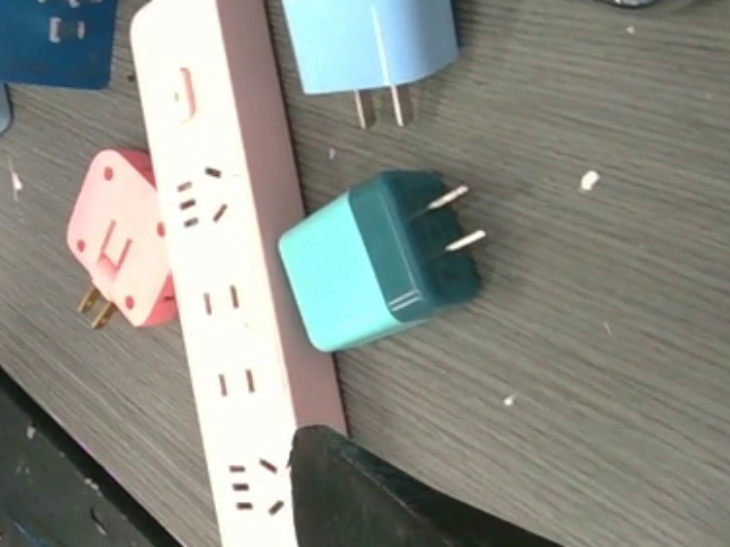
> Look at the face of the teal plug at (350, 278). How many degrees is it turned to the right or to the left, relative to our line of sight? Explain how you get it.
Normal (right, down, forward): x=-0.59, y=0.08, z=-0.80
Result: 37° left.
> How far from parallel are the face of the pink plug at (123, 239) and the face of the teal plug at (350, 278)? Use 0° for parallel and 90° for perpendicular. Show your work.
Normal (right, down, forward): x=-0.58, y=0.05, z=-0.81
Other normal: x=-0.59, y=0.08, z=-0.80
Result: 2°.
